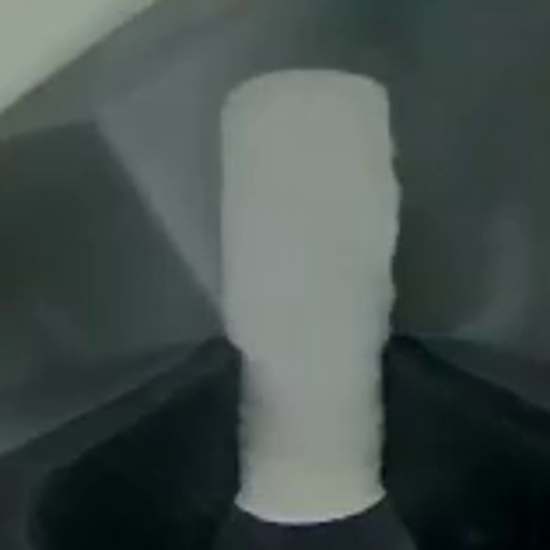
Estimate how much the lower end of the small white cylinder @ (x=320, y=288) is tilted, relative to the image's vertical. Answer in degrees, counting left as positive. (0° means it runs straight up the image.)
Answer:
5
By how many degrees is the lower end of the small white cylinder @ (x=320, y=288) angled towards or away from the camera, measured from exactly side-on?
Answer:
away by 14 degrees
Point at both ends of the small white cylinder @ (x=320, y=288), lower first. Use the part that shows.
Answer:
(x=300, y=524) and (x=336, y=72)
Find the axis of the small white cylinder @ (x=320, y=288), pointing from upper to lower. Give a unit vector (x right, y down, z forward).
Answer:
x=-0.08, y=0.98, z=0.18
